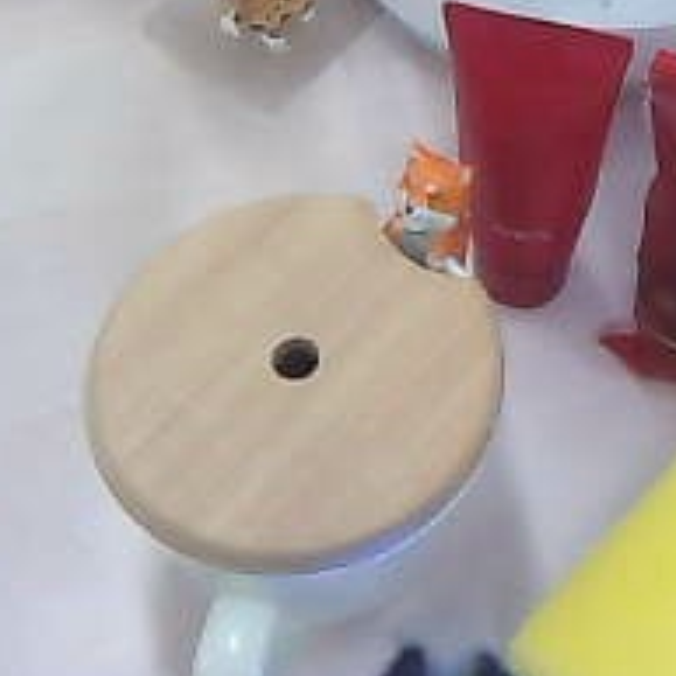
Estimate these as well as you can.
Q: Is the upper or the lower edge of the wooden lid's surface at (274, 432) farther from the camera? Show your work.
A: Normal (right, down, forward): x=-0.05, y=-0.48, z=-0.88
Result: the upper edge
